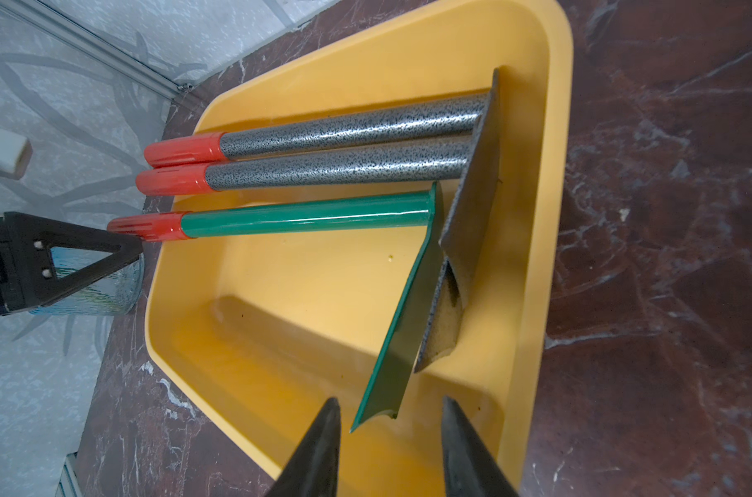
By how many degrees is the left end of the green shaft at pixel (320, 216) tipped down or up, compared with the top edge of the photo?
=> 4° down
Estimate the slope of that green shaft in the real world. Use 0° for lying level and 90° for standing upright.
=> 11°
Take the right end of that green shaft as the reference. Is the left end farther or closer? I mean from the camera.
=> farther
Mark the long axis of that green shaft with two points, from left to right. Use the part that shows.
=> (181, 226) and (434, 207)
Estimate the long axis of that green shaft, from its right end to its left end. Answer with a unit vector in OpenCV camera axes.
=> x=-0.92, y=0.02, z=0.39
